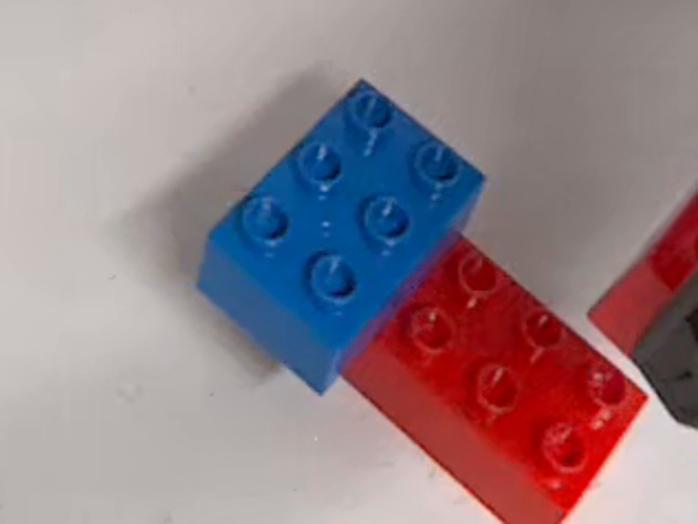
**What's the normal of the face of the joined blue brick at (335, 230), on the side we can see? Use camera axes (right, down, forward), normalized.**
(0.22, -0.35, -0.91)

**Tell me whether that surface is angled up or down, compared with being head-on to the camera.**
up

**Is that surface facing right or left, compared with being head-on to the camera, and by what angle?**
13° right

